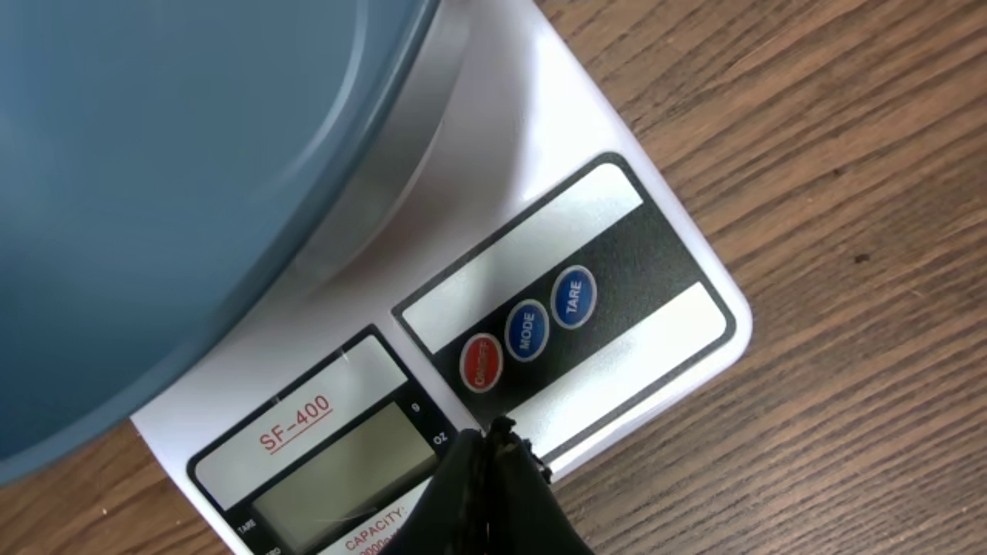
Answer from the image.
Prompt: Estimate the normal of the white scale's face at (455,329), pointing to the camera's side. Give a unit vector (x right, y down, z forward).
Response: (-0.06, 0.11, -0.99)

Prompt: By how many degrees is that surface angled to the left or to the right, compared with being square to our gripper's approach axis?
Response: To the left by 4 degrees

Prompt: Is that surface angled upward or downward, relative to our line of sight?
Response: Downward

